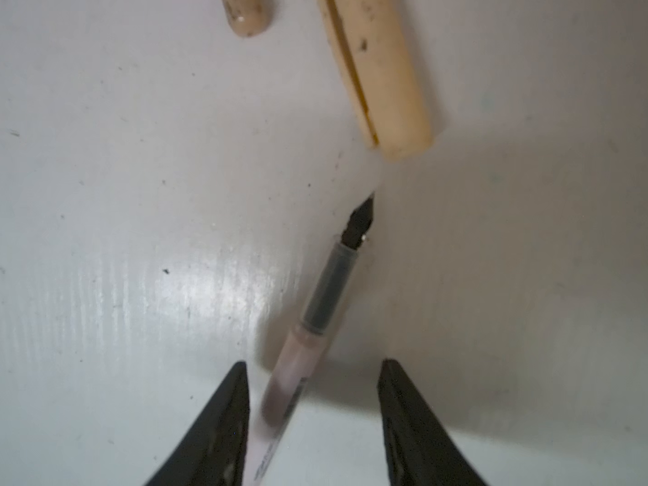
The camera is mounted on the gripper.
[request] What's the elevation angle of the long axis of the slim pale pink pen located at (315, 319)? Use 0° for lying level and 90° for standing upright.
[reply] 2°
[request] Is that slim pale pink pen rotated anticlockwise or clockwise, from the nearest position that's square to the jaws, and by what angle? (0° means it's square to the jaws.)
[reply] 23° clockwise
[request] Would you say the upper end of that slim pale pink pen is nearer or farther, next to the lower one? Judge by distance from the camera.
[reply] Nearer
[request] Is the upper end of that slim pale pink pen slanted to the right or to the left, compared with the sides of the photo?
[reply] Right
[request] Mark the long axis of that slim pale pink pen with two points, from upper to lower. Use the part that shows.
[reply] (371, 194) and (243, 483)
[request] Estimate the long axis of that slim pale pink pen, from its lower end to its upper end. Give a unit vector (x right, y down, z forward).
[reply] [0.39, -0.86, -0.34]
